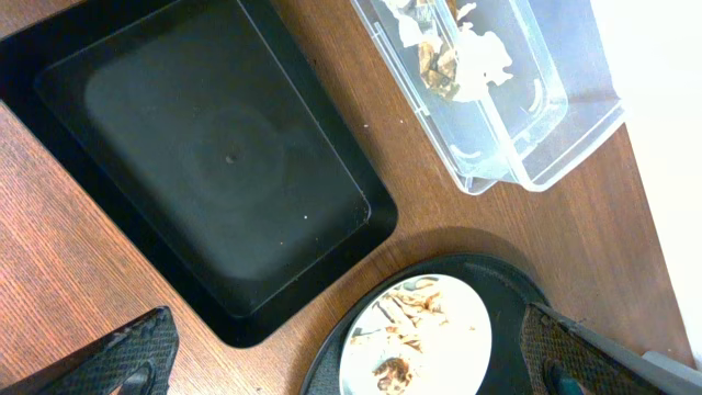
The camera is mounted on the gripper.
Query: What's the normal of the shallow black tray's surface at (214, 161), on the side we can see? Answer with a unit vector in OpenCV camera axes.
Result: [0.37, 0.09, -0.92]
